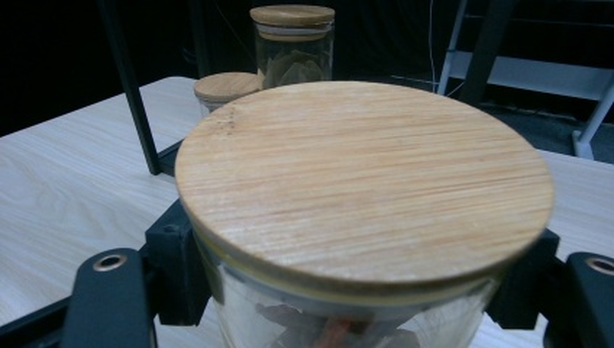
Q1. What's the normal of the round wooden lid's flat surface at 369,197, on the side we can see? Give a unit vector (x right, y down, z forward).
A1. x=0.02, y=-0.79, z=-0.62

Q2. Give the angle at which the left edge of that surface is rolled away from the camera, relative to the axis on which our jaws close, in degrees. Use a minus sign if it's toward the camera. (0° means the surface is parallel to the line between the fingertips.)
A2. -1

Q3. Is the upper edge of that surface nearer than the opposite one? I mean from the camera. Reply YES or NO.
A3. NO

